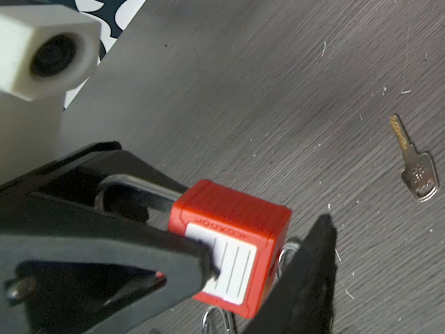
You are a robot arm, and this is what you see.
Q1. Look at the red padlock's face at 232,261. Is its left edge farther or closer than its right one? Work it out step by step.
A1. Normal (right, down, forward): [-0.48, 0.41, -0.77]
Result: farther

